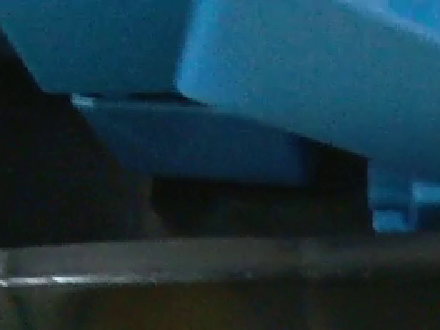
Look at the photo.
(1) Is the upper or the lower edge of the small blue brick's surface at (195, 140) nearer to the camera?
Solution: upper
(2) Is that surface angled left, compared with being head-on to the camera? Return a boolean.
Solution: true
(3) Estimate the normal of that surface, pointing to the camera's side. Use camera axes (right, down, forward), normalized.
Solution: (-0.18, 0.85, -0.50)
